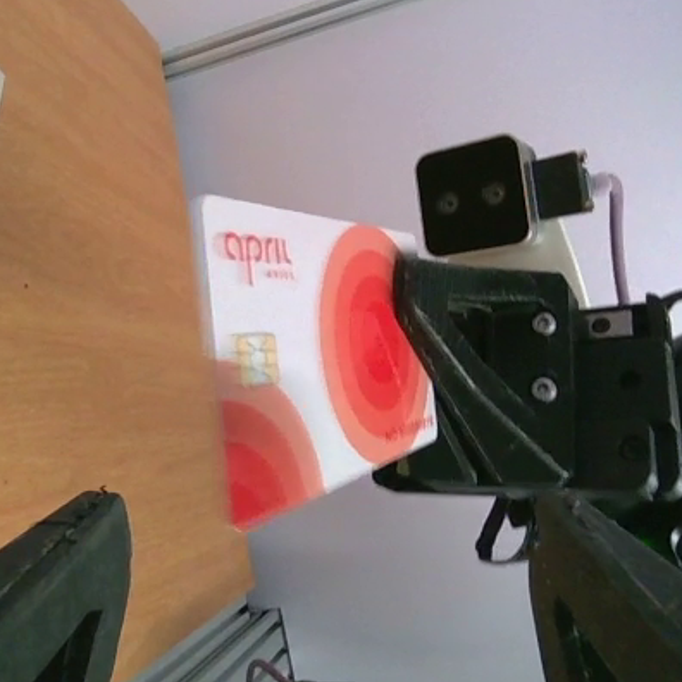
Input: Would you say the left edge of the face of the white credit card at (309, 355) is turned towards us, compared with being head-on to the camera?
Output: yes
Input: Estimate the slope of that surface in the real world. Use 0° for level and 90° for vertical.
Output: 21 degrees
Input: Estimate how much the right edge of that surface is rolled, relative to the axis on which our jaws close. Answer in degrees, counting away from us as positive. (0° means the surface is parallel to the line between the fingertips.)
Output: 59
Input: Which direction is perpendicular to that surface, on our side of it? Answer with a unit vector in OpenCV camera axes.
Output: [0.87, -0.09, -0.49]
